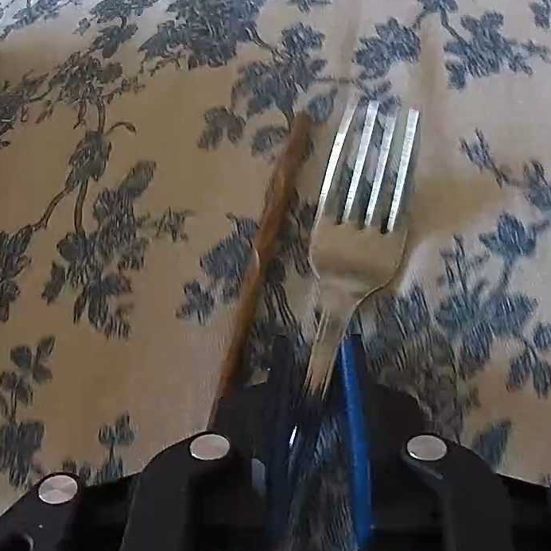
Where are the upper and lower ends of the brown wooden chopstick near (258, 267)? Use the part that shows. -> (304, 112) and (215, 423)
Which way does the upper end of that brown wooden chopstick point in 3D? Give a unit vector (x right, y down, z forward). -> [0.25, -0.91, 0.35]
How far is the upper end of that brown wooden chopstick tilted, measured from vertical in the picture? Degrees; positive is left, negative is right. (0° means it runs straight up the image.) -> -16
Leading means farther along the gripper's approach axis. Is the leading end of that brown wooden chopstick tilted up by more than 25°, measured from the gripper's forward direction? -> Yes
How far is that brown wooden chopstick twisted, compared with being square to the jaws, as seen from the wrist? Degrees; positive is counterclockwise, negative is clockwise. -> -16
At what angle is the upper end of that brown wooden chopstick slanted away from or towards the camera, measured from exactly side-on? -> 23° away
